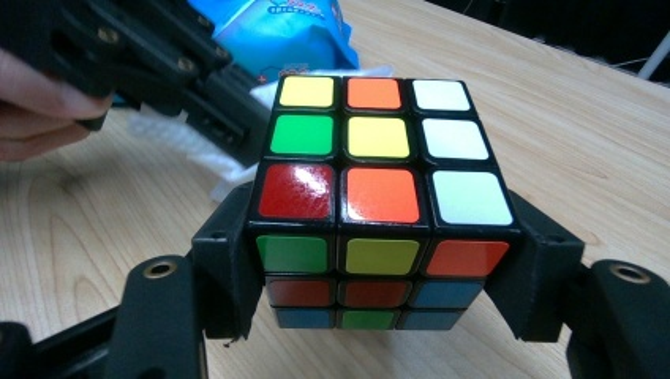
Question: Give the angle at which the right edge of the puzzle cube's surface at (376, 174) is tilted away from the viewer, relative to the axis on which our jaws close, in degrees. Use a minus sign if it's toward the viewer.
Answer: 1

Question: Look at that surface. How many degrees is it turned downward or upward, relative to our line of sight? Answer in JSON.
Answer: {"direction": "up", "degrees": 40}

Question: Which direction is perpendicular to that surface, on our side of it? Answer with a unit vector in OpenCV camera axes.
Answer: [0.03, -0.60, -0.80]

